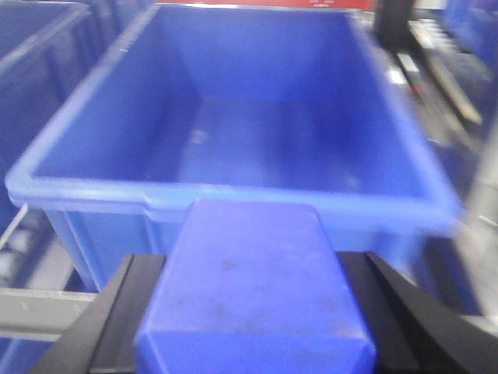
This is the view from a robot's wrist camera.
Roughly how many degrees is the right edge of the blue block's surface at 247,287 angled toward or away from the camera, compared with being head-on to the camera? 2 degrees away from the camera
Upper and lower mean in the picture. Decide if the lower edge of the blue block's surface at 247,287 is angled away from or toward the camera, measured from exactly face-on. toward the camera
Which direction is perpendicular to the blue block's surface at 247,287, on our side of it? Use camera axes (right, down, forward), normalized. x=0.03, y=-0.90, z=-0.43
